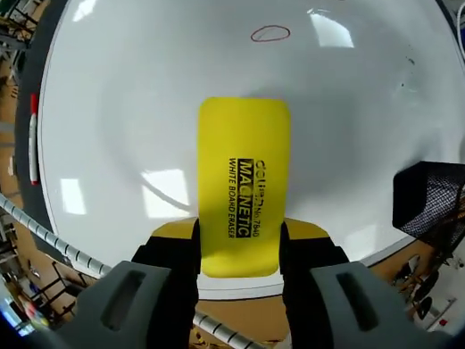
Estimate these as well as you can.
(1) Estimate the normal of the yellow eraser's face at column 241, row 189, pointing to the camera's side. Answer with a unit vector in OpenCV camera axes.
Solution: (0.04, 0.15, -0.99)
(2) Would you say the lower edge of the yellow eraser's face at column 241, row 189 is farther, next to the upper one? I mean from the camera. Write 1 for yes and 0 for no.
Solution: 1
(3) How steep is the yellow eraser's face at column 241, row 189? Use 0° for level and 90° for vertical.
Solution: 5°.
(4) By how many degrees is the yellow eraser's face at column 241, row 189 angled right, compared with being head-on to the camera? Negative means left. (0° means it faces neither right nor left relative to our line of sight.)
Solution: 5
